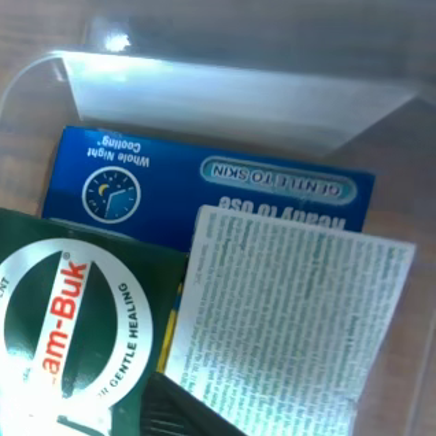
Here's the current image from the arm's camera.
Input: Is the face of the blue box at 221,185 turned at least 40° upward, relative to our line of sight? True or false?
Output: false
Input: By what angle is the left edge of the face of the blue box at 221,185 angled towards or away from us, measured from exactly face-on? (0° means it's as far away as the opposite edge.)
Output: towards by 10°
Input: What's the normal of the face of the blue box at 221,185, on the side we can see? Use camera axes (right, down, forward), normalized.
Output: (0.16, -0.21, -0.97)
